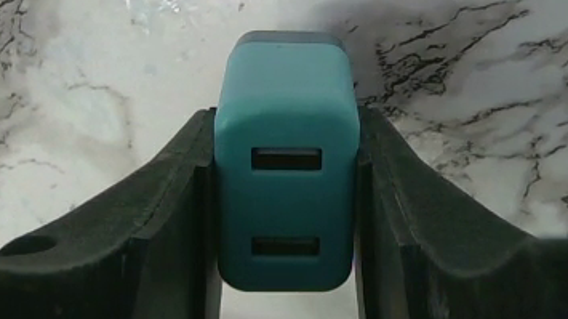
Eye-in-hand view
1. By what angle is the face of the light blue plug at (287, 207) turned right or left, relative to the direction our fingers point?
Right by 1 deg
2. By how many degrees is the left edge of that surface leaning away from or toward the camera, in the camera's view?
Away from the camera by 2 deg
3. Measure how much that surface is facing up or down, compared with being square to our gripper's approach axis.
Up by 36 deg
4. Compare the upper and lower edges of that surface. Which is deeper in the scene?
The lower edge
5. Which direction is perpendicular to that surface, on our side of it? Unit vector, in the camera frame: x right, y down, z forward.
x=-0.03, y=0.42, z=-0.91
